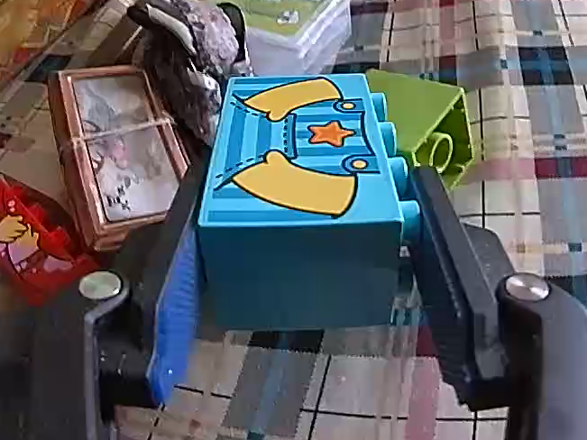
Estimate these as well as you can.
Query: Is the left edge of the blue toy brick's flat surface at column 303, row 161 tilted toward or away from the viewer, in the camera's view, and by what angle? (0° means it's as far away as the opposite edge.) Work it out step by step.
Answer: Normal (right, down, forward): (-0.04, -0.75, -0.66)
Result: away by 3°
